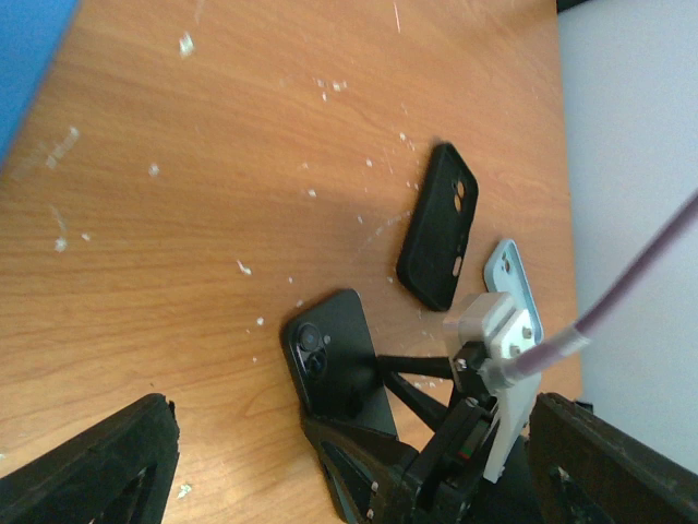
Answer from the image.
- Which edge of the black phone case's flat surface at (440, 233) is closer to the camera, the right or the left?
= Left
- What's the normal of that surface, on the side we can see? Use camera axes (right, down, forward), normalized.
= (0.75, -0.04, -0.66)
